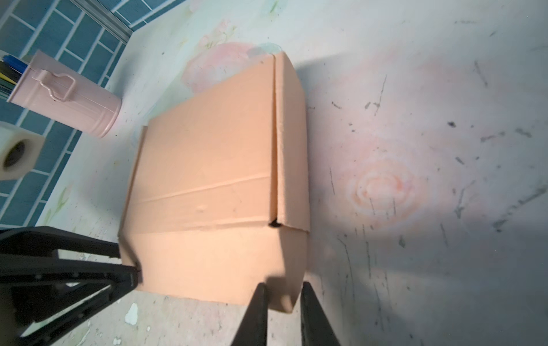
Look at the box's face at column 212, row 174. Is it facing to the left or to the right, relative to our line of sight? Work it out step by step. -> Normal (right, down, forward): (-0.49, -0.32, -0.81)
Result: Left.
